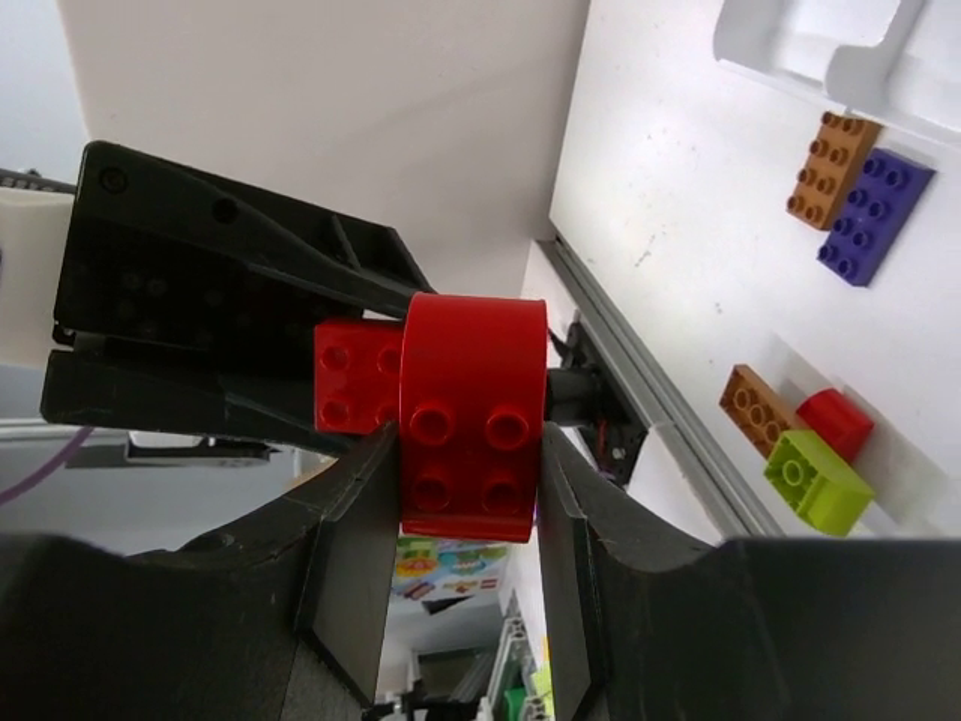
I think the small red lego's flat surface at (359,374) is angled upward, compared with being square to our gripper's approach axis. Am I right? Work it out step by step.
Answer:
Normal (right, down, forward): (-0.14, 0.20, -0.97)
Fingers: (0.02, -0.77, 0.64)
Result: Yes
